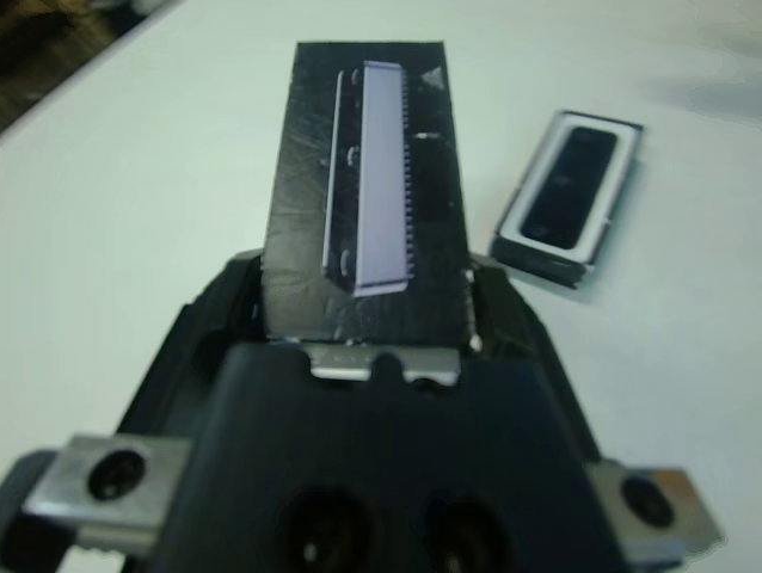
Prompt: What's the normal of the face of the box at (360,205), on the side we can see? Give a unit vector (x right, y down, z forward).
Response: x=0.02, y=-0.40, z=-0.92

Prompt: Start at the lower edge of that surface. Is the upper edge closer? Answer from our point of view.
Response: no

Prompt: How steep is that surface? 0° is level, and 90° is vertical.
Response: 10°

